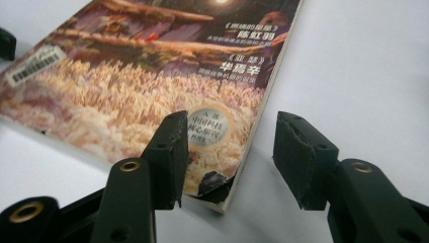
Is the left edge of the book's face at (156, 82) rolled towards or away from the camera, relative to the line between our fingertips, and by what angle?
5° away from the camera
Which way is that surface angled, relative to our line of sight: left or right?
left
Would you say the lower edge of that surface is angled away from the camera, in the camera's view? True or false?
false
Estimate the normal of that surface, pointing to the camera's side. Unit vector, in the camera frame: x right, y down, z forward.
[-0.08, -0.53, -0.85]
